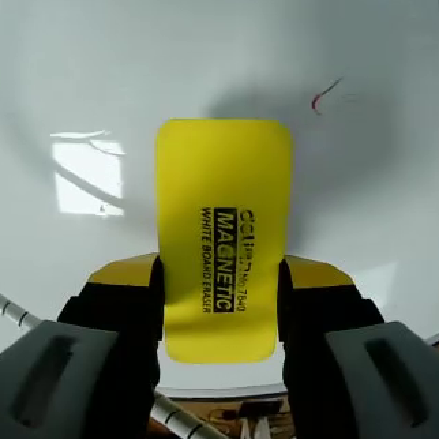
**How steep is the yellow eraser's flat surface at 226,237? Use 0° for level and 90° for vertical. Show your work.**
Normal (right, down, forward): (0.02, 0.26, -0.97)
Up: (0.04, 0.37, -0.93)
Result: 7°

